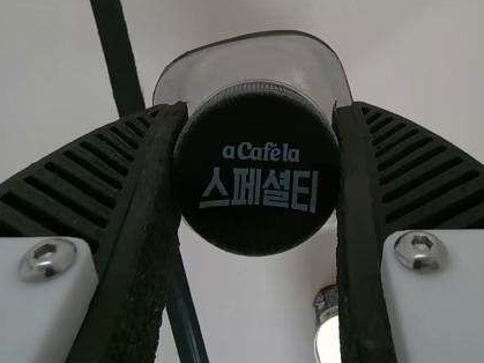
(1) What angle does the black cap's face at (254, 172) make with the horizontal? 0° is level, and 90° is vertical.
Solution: 10 degrees
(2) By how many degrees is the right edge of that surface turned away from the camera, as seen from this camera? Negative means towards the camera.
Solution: -5
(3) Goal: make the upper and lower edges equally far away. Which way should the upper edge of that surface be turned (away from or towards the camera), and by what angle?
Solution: turn it 20 degrees away from the camera
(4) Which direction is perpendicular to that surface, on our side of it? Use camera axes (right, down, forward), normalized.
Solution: x=-0.11, y=0.35, z=-0.93
